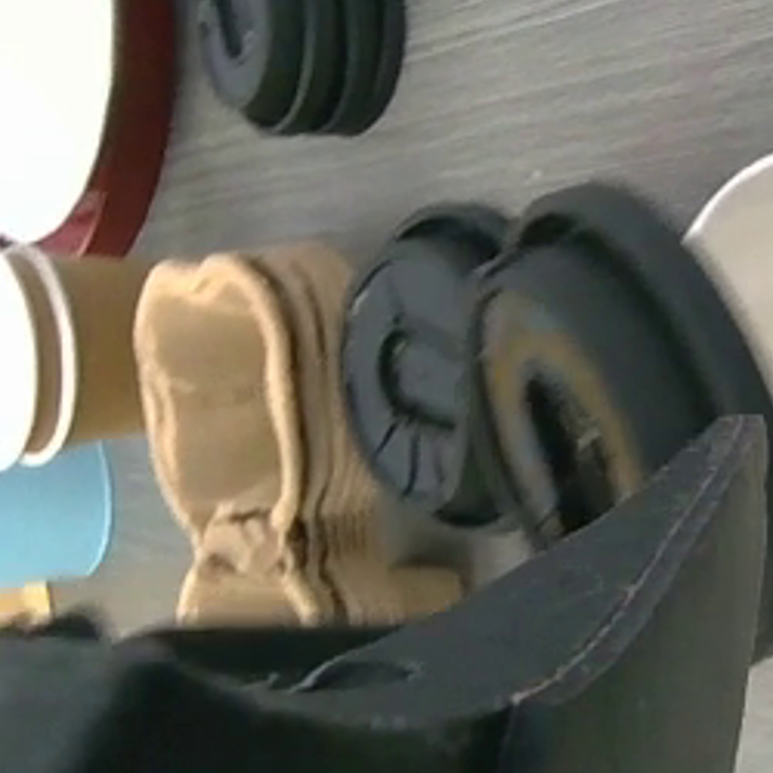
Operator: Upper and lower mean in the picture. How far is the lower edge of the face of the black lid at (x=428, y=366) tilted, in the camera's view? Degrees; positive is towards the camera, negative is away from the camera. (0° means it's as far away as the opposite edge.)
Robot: -8
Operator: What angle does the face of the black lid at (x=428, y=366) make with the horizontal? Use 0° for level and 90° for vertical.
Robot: 0 deg
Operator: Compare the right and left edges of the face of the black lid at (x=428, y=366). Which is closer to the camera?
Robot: right
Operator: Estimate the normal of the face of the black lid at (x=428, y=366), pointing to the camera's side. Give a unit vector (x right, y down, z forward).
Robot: x=-0.85, y=0.09, z=-0.52
